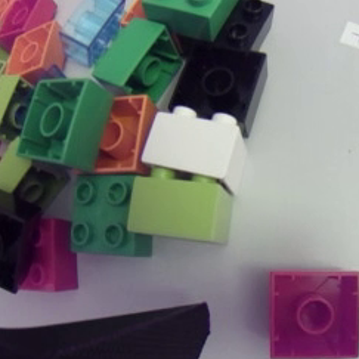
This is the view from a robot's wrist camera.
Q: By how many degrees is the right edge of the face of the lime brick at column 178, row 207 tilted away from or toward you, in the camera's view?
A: 17° toward.
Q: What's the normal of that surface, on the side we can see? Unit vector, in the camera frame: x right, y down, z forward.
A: (-0.29, -0.20, -0.94)
